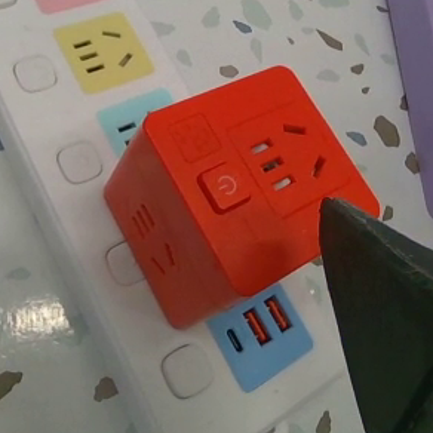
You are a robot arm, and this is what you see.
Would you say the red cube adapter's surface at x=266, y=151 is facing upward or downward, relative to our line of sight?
Upward.
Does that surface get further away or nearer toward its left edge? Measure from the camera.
Nearer.
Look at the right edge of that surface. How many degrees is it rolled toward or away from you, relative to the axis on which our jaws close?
Away from me by 16 deg.
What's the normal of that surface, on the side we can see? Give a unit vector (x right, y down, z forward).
[0.35, -0.30, -0.89]
